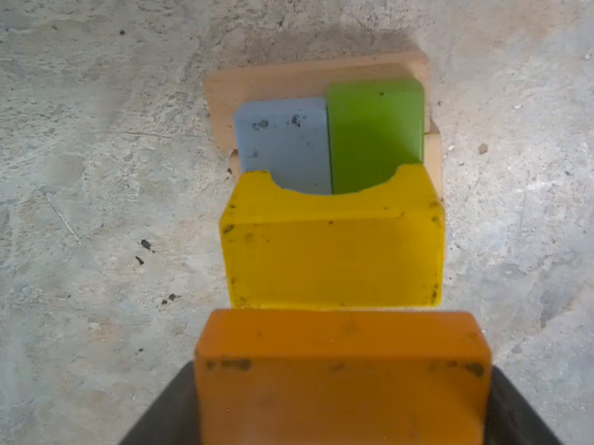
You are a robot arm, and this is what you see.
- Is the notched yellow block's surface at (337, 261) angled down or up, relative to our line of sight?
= down
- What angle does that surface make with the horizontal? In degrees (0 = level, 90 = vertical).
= 1 deg
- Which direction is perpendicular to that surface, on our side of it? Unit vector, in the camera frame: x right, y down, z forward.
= x=-0.10, y=0.50, z=-0.86
